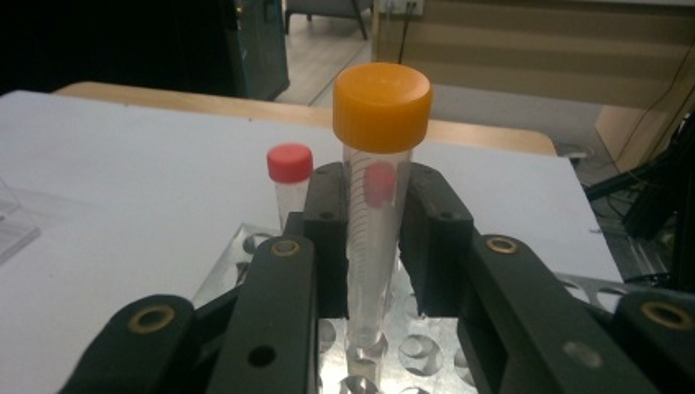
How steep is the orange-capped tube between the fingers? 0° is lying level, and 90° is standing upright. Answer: 85 deg
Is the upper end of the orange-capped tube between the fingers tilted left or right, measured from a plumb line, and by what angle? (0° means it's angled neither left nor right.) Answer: 1 deg right
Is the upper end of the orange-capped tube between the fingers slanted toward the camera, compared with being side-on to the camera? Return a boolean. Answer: true
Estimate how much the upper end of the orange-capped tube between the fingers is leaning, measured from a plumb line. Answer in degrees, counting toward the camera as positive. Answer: 5
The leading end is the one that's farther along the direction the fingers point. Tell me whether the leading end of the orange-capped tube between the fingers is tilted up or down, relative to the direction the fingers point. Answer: down
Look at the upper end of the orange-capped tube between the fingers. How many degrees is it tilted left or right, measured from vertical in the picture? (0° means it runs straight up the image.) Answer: 4 deg right
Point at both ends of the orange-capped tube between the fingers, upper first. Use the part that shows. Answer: (x=384, y=63) and (x=363, y=348)
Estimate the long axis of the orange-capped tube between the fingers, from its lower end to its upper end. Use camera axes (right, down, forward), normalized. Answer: (0.00, -0.72, -0.69)
